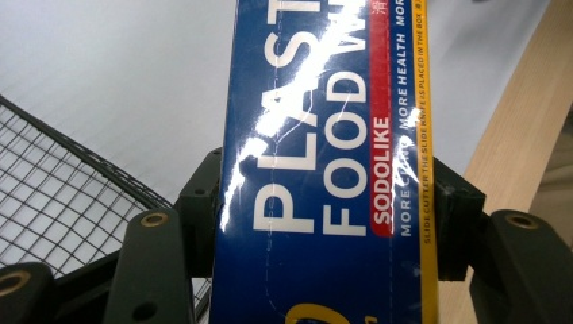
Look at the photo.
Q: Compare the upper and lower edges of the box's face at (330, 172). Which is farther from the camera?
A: the upper edge
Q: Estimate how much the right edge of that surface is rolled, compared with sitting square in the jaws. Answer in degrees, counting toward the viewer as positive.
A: 3
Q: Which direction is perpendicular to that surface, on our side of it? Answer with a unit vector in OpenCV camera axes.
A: x=-0.06, y=-0.21, z=-0.98
